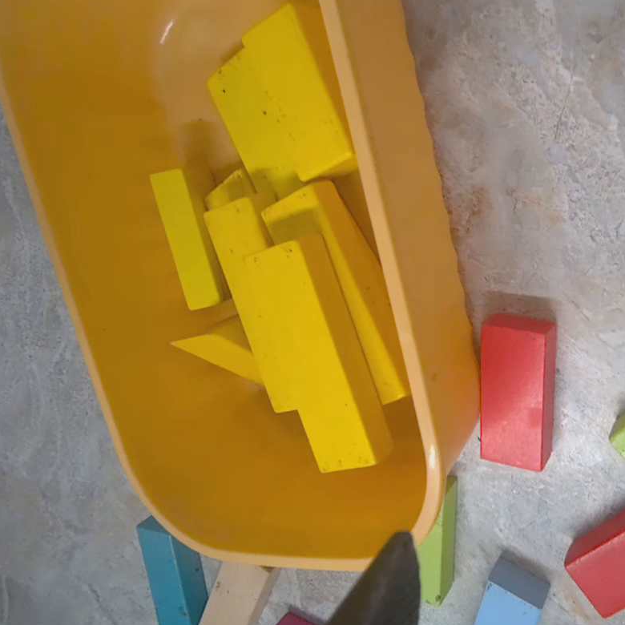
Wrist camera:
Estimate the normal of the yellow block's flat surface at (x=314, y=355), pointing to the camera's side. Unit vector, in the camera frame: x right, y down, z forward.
[-0.63, 0.31, -0.71]
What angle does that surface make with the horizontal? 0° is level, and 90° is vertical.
2 degrees.
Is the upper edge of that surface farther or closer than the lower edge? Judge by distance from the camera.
Closer.
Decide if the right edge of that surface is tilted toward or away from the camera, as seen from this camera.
Toward.
